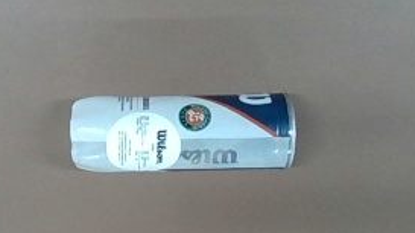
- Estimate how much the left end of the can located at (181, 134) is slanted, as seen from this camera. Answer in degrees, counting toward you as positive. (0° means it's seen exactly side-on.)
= 5
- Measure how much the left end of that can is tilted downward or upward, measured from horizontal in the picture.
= 1 deg down.
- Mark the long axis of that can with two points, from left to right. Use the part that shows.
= (71, 137) and (295, 132)
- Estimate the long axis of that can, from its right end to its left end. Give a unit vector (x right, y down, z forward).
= x=-0.99, y=0.02, z=-0.12
